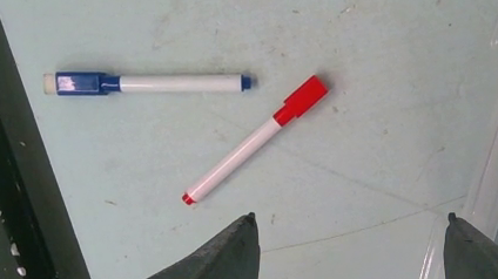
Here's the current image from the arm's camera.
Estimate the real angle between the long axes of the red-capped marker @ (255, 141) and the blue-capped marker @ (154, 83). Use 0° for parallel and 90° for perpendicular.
41 degrees.
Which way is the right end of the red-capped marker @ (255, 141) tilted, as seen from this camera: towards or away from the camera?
Towards the camera.
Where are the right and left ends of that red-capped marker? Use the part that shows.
(322, 82) and (185, 203)
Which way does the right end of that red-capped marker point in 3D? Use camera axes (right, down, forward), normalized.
[0.73, -0.66, -0.20]
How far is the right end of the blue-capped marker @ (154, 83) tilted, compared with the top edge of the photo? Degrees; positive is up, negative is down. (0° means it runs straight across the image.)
0
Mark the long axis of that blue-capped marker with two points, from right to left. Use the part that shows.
(252, 84) and (43, 83)
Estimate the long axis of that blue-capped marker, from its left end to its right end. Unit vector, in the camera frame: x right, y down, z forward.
[1.00, -0.02, -0.07]
